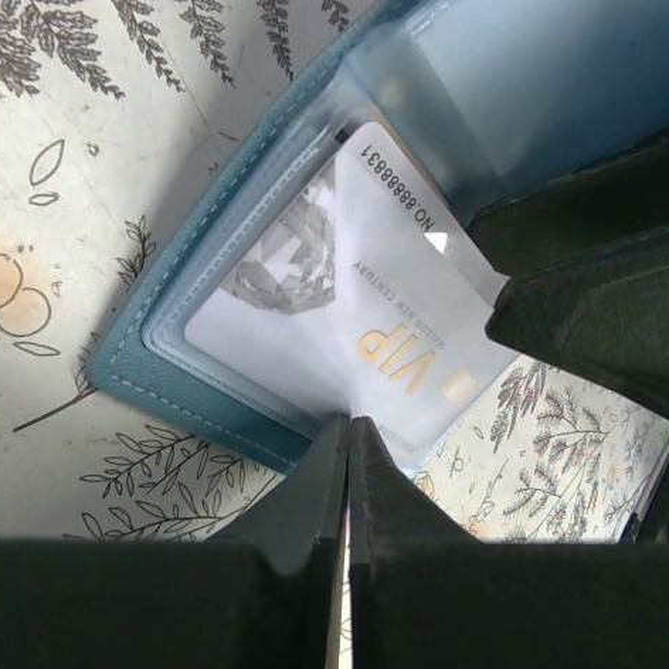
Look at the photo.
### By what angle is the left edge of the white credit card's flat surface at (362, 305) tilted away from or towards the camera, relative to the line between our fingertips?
30 degrees towards.

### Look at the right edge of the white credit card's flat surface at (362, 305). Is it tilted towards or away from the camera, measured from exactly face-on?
Away.

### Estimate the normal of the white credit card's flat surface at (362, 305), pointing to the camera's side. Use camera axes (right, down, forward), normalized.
x=0.46, y=0.45, z=-0.76

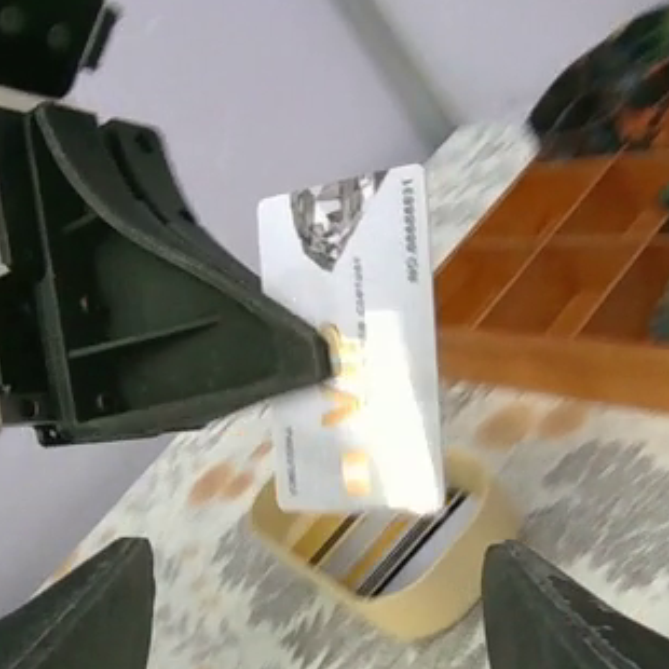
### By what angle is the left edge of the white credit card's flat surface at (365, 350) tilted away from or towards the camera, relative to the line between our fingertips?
36 degrees away.

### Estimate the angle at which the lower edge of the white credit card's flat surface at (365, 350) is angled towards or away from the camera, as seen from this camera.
2 degrees away.

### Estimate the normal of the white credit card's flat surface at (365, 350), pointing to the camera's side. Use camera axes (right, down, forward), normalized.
x=-0.58, y=0.02, z=-0.81

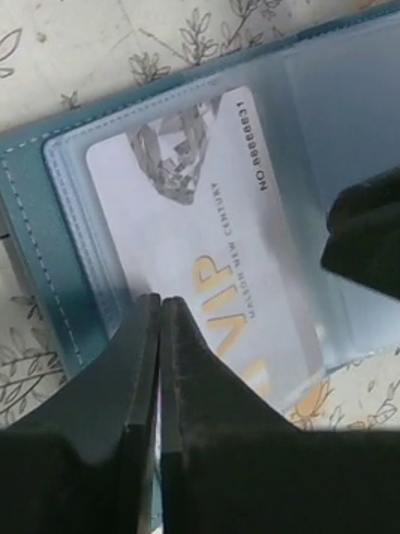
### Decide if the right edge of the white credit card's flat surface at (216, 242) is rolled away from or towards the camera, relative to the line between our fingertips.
Away.

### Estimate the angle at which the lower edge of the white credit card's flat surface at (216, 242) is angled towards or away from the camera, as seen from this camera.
5 degrees away.

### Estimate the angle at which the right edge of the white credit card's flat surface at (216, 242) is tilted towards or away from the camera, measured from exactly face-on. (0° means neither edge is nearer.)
40 degrees away.

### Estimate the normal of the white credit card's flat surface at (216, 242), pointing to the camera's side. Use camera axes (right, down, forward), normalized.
x=0.62, y=0.10, z=-0.78

